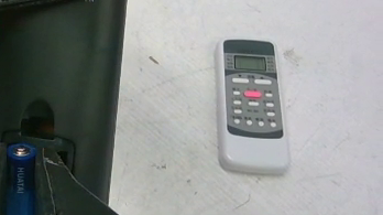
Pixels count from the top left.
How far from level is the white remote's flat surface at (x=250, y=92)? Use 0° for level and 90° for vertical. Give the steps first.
Normal (right, down, forward): [0.14, -0.49, -0.86]
Up: [0.16, -0.49, -0.86]
Result: 1 degree
